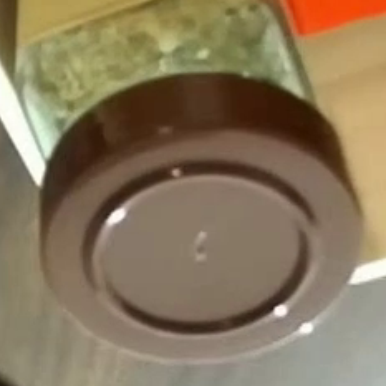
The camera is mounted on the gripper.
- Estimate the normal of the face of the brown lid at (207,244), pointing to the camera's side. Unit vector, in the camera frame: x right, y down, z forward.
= (0.13, 0.62, -0.77)
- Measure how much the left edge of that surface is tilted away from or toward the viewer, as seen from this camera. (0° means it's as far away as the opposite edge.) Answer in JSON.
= {"direction": "toward", "degrees": 10}
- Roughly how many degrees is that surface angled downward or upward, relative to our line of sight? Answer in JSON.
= {"direction": "down", "degrees": 41}
